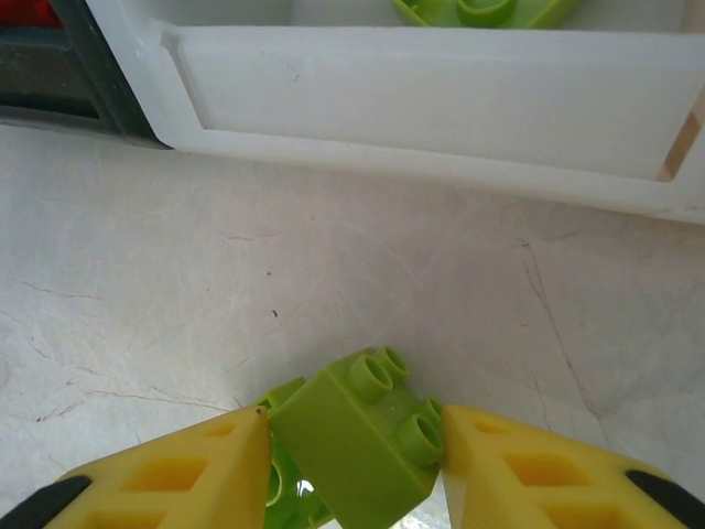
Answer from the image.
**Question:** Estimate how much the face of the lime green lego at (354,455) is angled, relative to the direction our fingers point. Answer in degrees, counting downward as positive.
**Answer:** -30

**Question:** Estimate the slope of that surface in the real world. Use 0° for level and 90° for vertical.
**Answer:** 1°

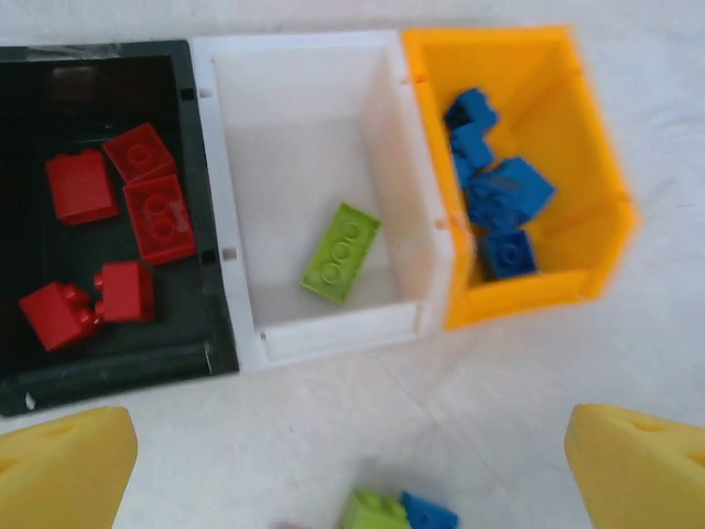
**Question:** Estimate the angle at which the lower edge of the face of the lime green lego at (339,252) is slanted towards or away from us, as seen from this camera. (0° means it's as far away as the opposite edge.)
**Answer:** 16° towards

